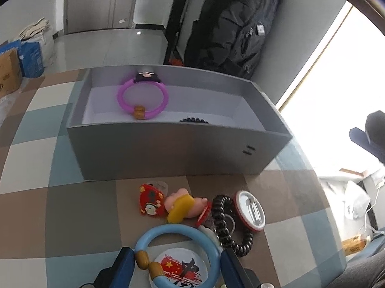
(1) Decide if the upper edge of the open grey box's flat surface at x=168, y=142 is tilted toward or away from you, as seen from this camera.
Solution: toward
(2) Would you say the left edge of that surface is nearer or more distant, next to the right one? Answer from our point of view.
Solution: nearer
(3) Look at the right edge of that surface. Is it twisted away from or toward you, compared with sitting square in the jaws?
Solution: away
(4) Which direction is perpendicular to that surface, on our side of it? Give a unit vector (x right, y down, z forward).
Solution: (0.22, 0.73, -0.64)
